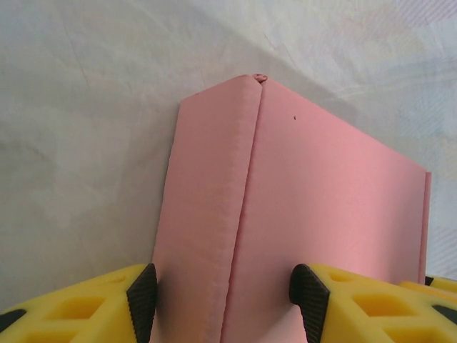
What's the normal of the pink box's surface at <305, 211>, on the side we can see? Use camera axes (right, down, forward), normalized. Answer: [0.61, 0.03, -0.79]
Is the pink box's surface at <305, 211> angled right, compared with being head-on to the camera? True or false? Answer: true
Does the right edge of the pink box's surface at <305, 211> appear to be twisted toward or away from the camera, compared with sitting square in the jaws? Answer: away
